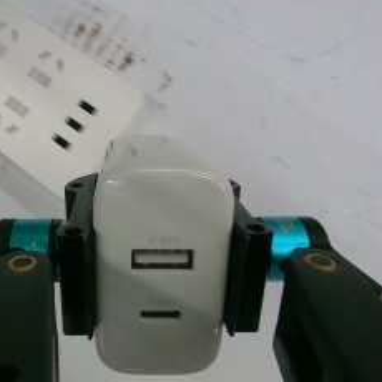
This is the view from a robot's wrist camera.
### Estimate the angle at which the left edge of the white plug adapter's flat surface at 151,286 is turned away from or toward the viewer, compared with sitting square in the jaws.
1° away

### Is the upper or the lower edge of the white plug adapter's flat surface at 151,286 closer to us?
Upper

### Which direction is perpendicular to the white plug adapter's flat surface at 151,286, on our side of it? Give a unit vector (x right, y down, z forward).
[0.20, 0.28, -0.94]

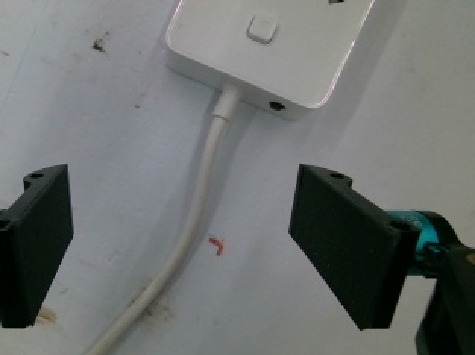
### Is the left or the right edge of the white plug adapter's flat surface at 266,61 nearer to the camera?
Left

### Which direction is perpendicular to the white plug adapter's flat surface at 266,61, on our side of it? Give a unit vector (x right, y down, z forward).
[0.18, 0.00, -0.98]

